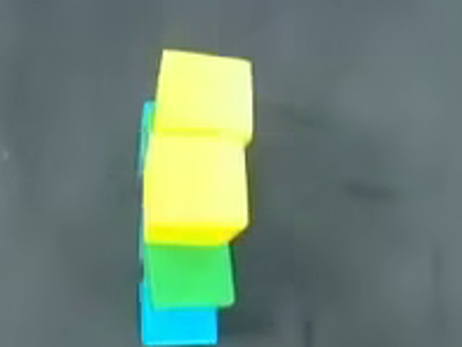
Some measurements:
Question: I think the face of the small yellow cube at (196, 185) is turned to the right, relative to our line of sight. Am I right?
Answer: yes

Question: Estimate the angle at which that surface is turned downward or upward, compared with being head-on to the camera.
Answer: up by 18°

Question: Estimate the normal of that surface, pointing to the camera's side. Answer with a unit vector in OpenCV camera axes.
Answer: x=0.23, y=-0.32, z=-0.92

